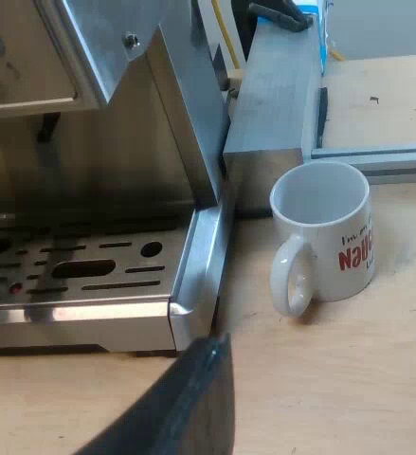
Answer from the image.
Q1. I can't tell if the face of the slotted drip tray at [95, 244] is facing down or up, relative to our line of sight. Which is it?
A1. Up

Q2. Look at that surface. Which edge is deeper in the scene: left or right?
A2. The left edge

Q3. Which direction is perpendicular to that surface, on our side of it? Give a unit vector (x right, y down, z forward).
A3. (-0.25, -0.71, -0.65)

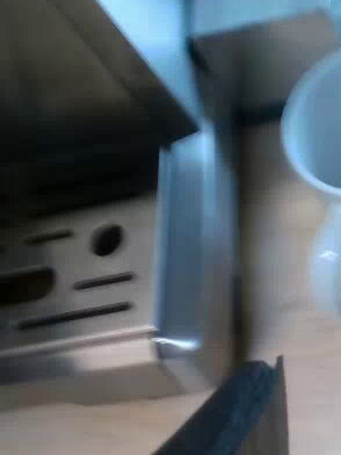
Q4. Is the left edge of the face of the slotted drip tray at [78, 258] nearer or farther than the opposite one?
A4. Farther

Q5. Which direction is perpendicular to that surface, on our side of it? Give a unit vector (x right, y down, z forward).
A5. (-0.45, -0.41, -0.79)

